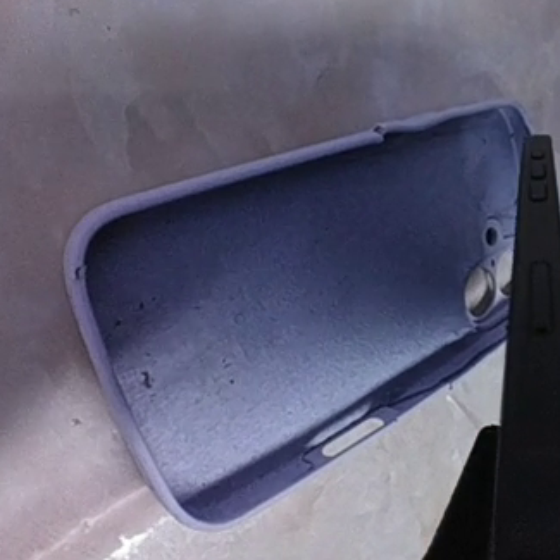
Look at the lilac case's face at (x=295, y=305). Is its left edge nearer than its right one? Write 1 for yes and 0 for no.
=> 1
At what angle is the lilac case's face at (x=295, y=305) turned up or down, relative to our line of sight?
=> Down by 13 deg
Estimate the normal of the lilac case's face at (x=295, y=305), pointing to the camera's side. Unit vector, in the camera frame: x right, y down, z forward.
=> (0.50, 0.16, -0.85)
